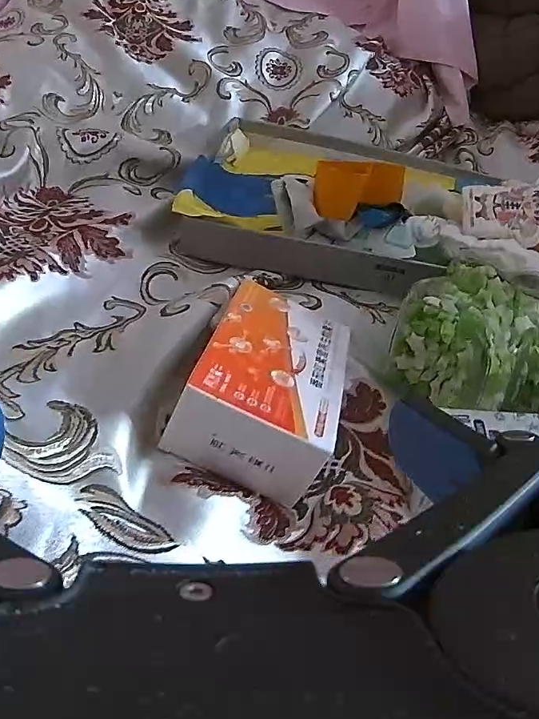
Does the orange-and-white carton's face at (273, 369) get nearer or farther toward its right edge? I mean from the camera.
Farther

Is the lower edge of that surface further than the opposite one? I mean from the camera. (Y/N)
N

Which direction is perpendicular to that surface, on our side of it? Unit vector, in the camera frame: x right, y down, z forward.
x=0.40, y=-0.74, z=-0.54

